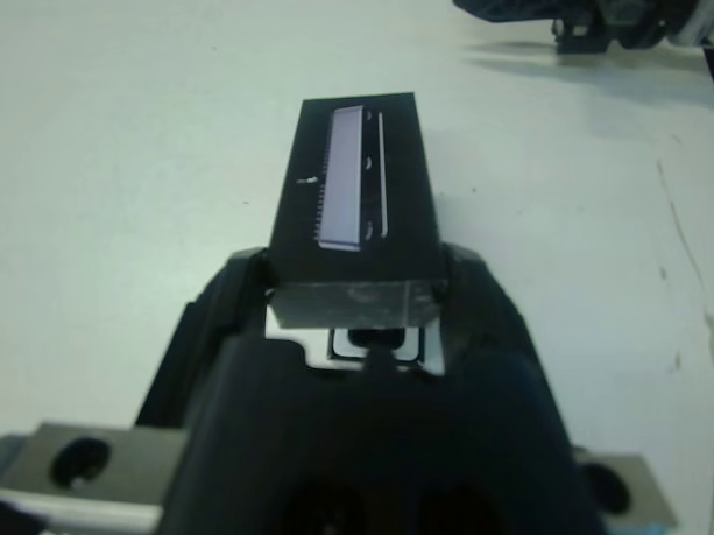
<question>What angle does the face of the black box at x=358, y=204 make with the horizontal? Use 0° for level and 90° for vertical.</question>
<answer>18 degrees</answer>
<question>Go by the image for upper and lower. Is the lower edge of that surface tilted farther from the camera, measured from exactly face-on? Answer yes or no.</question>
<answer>no</answer>
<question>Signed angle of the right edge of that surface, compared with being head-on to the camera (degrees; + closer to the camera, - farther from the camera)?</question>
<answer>7</answer>
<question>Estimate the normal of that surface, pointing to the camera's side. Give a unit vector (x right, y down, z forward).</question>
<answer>[-0.09, -0.60, -0.80]</answer>
